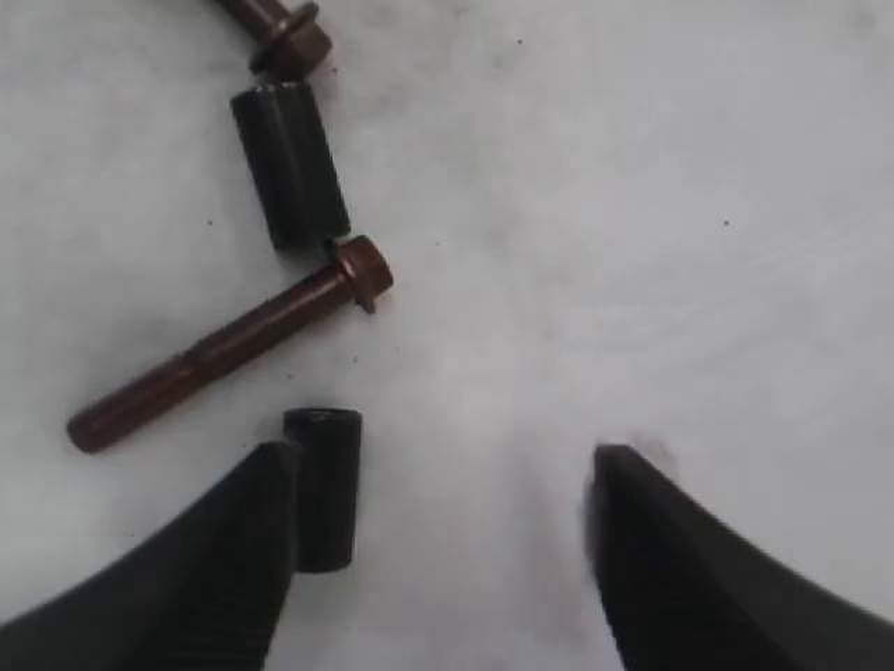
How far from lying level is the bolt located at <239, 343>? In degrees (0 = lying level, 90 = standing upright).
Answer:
4°
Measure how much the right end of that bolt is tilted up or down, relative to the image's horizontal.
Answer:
up by 31°
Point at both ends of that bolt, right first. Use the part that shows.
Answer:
<383, 257> and <72, 442>
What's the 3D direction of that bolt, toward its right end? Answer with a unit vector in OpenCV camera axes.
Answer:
[0.83, -0.53, 0.19]
